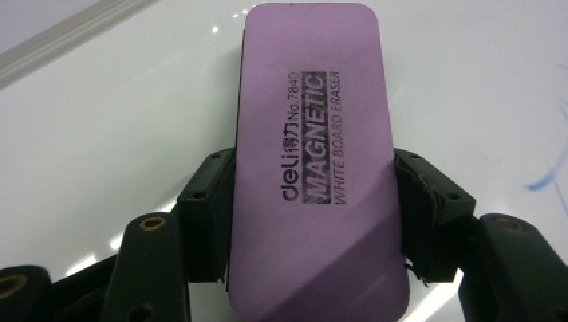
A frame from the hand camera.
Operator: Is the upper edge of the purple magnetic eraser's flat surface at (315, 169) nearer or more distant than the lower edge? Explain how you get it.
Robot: Normal (right, down, forward): [-0.01, -0.30, -0.95]
Result: More distant
